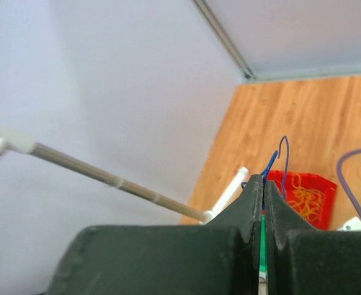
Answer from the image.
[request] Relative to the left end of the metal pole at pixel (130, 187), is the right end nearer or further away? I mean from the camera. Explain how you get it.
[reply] Ends: right (207, 219); left (33, 147)
Axis, left to right (right, down, forward): (0.58, 0.44, 0.69)
Result: Further away.
